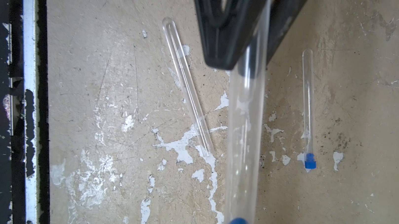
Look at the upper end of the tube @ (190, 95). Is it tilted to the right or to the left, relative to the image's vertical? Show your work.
Ends: upper (166, 17); lower (209, 155)
Result: to the left

